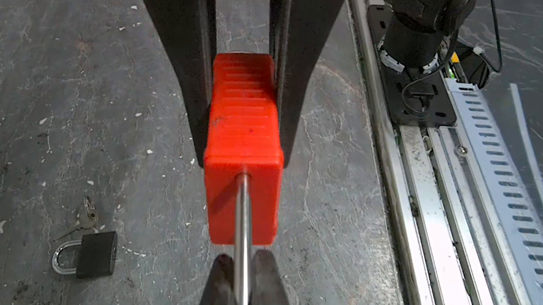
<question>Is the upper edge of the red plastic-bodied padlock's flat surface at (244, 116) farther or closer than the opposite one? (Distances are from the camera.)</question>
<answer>farther</answer>
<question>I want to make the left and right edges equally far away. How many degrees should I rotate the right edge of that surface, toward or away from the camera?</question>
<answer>turn it toward the camera by 2 deg</answer>
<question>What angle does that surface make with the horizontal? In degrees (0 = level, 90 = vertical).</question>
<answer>9 deg</answer>
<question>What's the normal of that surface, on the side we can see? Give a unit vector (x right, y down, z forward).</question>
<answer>[0.07, -0.67, -0.74]</answer>
